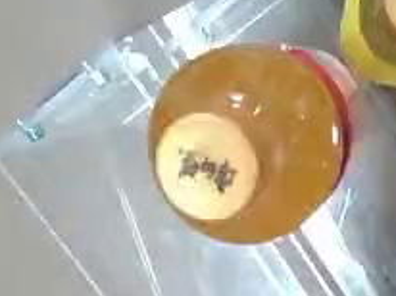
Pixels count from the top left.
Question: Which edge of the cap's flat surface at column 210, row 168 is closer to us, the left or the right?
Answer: right

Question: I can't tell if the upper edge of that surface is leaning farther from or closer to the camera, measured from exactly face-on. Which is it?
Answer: closer

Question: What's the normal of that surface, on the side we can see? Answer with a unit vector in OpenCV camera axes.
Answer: x=-0.28, y=0.15, z=-0.95

